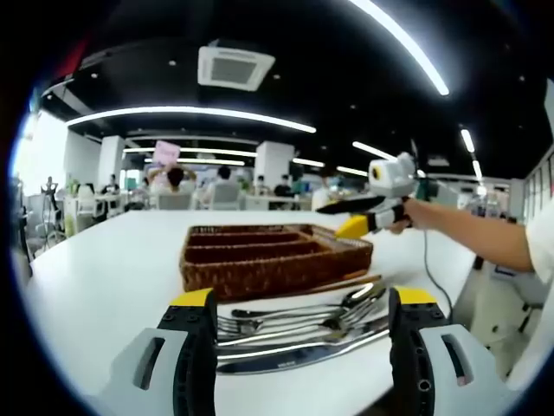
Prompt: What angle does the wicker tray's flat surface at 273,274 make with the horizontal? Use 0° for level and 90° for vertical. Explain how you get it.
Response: Normal (right, down, forward): x=0.38, y=0.02, z=-0.92
Up: x=0.06, y=-0.99, z=-0.09
Result: 85°

